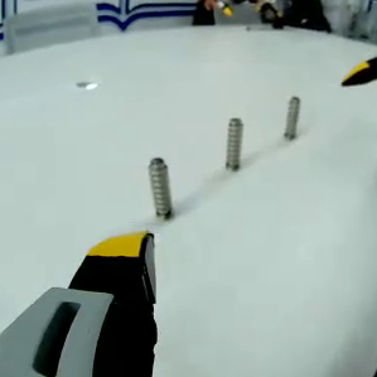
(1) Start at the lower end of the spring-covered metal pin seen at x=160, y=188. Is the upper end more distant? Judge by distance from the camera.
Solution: no
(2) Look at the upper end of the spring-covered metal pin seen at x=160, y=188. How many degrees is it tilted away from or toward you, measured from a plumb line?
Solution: toward by 1 deg
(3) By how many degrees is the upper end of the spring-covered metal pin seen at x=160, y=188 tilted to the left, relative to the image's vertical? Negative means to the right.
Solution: 8
